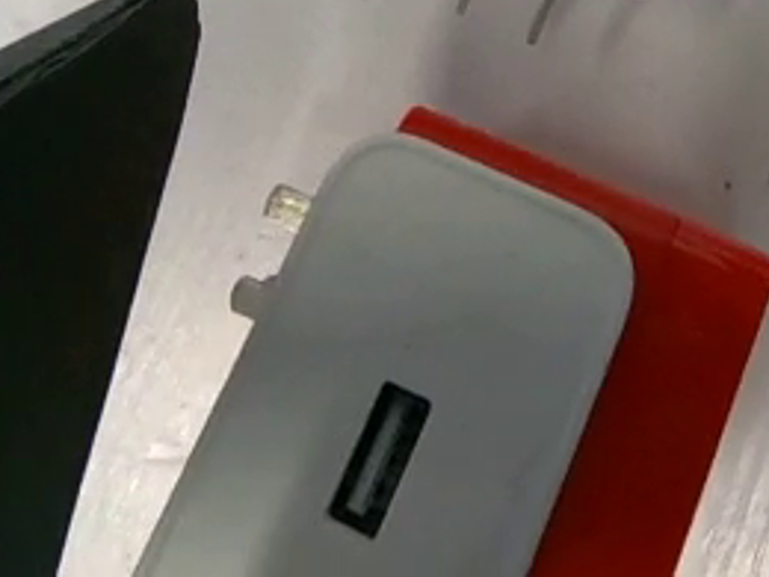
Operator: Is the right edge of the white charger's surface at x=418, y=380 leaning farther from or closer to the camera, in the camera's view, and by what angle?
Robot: 6 degrees closer
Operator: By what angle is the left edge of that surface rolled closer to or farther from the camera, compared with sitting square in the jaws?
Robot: 1 degree closer
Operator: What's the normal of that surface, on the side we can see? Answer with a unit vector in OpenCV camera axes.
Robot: (-0.14, 0.05, -0.99)
